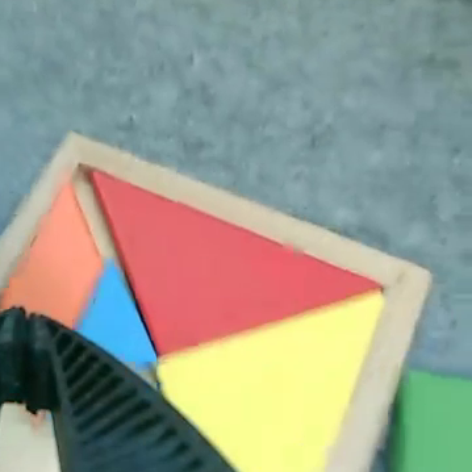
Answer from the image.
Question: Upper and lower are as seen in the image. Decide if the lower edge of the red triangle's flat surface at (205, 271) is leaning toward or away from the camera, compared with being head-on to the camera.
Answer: toward the camera

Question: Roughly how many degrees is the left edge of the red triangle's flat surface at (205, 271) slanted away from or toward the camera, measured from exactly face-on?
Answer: toward the camera by 8 deg

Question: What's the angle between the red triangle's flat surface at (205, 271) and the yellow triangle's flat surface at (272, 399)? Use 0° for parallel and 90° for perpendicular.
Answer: 2 deg

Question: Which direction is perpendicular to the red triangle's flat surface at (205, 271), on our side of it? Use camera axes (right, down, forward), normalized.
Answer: [0.16, -0.42, -0.89]

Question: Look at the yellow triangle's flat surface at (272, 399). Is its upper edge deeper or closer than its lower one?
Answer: deeper

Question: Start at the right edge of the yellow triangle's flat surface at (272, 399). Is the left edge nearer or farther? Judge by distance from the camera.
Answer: nearer

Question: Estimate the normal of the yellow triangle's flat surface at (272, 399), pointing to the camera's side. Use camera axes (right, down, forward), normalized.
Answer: [0.17, -0.40, -0.90]

